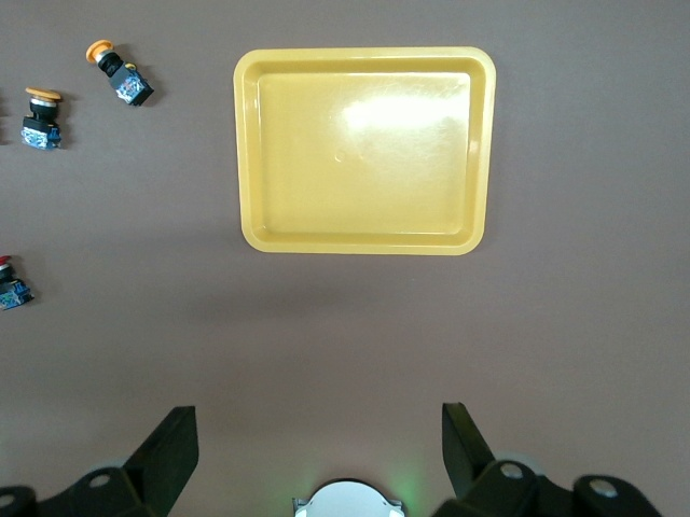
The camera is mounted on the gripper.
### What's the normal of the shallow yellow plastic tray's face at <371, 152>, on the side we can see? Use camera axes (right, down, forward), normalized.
(-0.08, 0.24, -0.97)

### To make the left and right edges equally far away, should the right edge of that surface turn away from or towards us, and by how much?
Turn it 1 degree away from us

